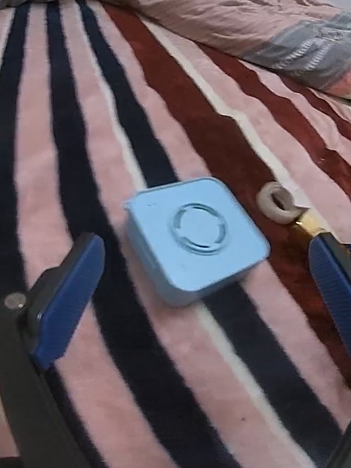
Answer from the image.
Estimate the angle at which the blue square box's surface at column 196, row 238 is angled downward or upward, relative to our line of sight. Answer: Up by 33 degrees.
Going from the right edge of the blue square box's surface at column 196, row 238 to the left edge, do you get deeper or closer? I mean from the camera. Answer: Closer.
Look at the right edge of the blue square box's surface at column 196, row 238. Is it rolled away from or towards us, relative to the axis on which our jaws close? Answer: Away.
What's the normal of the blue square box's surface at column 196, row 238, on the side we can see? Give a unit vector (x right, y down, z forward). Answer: [0.28, -0.52, -0.81]
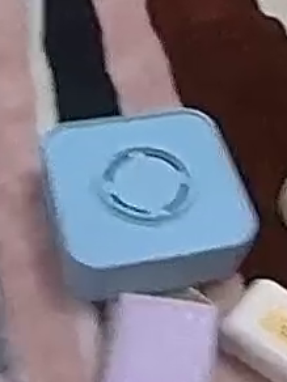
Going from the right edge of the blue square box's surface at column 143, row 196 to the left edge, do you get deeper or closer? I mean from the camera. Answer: Closer.
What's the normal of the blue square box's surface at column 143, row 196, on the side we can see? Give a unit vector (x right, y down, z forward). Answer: [0.14, -0.58, -0.80]
